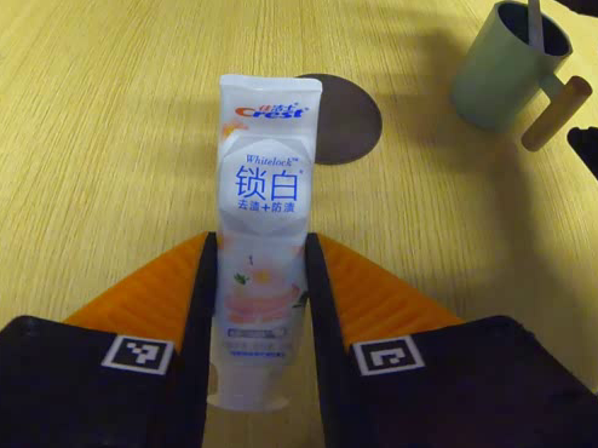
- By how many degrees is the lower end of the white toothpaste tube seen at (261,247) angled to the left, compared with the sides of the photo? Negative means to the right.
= 4
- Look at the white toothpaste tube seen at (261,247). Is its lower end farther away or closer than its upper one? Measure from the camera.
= farther away
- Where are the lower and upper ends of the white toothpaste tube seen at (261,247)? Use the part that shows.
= (248,410) and (272,77)
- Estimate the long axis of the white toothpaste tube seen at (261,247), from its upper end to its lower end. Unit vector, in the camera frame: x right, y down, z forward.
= x=-0.05, y=0.98, z=0.17
